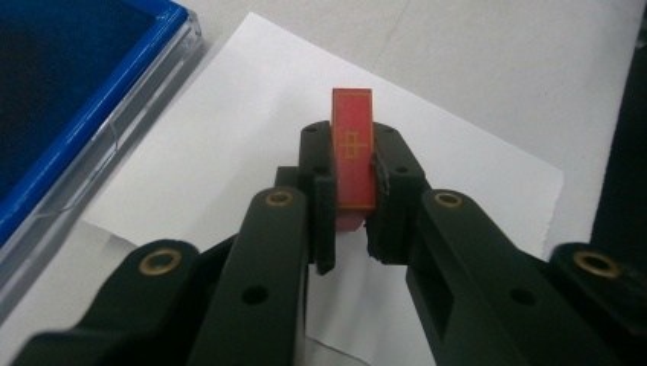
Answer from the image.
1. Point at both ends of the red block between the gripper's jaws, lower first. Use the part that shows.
x=356, y=230 and x=351, y=88
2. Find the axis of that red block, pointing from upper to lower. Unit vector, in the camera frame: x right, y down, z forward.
[0.01, 0.96, -0.27]
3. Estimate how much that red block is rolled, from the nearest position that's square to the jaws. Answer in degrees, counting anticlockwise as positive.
0
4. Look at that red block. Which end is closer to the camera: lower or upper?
Lower.
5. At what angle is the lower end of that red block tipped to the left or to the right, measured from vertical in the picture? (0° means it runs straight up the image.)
2° right.
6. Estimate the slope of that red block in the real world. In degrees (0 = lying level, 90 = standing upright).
0°.
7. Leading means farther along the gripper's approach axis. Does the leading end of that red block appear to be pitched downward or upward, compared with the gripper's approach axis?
Up.
